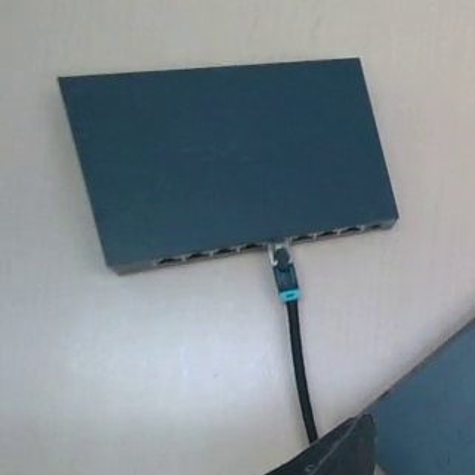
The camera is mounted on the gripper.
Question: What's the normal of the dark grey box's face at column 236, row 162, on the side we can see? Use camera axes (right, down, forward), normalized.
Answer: (-0.06, -0.30, -0.95)

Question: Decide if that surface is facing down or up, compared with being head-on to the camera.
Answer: Up

